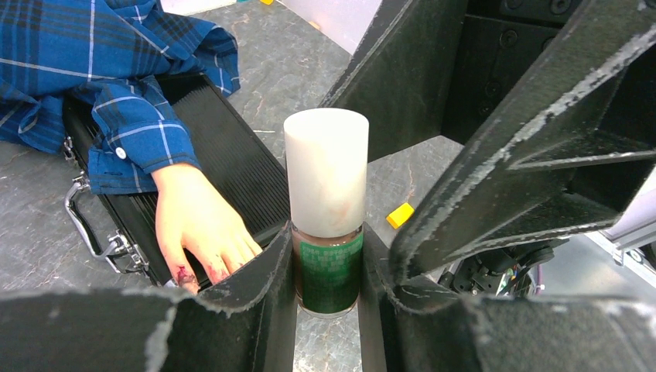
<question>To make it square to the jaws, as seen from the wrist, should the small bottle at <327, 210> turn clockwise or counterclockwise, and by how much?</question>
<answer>0 deg</answer>
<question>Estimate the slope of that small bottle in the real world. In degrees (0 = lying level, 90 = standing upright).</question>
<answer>61 deg</answer>
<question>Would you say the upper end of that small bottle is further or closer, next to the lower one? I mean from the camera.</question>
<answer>Closer</answer>
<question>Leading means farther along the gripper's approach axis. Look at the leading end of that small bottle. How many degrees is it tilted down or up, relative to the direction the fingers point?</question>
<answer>71 deg up</answer>
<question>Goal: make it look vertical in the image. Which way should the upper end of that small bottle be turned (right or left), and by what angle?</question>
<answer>Turn it 1 deg right</answer>
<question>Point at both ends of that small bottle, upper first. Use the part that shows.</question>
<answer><325, 108> and <329, 317></answer>
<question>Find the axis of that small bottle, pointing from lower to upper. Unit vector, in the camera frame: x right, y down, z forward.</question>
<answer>x=-0.01, y=-0.86, z=-0.52</answer>
